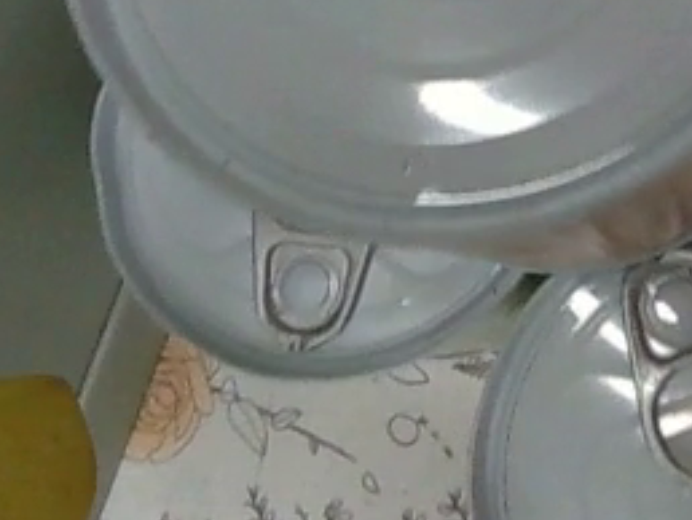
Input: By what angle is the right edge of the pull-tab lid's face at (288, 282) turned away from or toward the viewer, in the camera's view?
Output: toward by 19 degrees
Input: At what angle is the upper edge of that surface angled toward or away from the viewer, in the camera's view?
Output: toward by 6 degrees
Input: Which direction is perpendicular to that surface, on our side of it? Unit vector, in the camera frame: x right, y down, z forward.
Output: x=-0.28, y=0.09, z=-0.96
